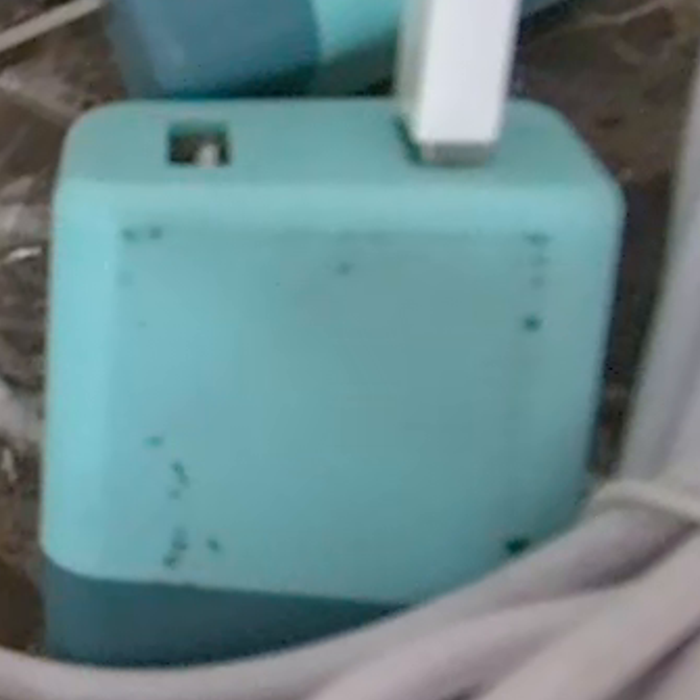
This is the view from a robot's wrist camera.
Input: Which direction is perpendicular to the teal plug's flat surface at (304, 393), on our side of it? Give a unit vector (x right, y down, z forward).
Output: (0.10, 0.18, -0.98)
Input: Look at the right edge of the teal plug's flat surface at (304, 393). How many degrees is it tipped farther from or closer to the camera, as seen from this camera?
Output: farther by 4°
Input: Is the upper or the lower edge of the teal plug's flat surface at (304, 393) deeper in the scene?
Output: lower
